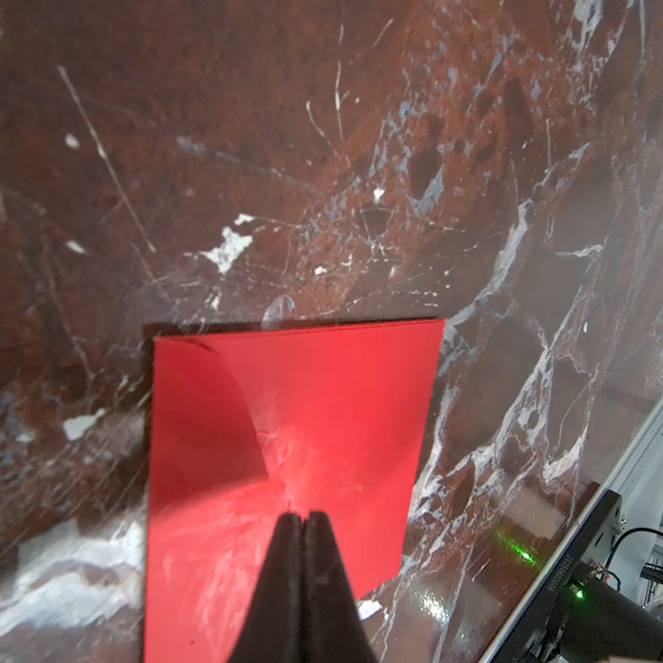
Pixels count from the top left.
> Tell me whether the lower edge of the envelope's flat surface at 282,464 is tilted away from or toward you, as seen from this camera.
away from me
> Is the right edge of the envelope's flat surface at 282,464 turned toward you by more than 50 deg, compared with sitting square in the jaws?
no
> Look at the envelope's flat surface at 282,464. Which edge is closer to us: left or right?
the left edge
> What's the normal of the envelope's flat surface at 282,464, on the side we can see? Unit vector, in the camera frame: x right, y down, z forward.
x=0.62, y=0.26, z=-0.74
